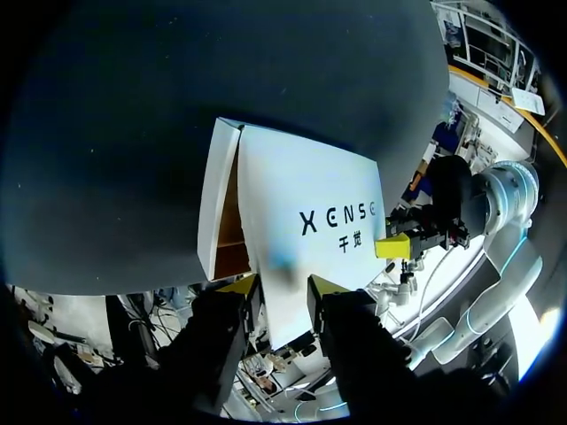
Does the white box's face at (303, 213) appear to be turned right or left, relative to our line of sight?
right

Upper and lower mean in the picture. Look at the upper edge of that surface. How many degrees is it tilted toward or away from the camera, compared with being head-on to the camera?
away by 2°

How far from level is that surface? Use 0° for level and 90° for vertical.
38°

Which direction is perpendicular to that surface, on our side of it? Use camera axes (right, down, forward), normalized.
(0.63, -0.03, -0.78)

